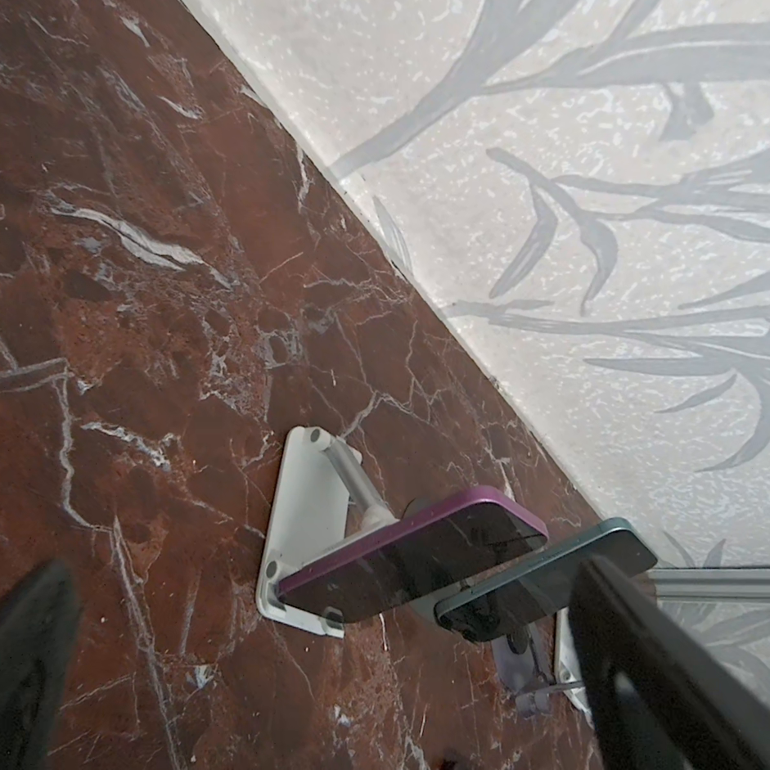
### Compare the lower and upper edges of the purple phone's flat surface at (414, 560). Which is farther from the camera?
the lower edge

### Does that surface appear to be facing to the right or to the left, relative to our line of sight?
to the right

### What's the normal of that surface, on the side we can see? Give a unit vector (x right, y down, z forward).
(0.13, 0.78, -0.61)

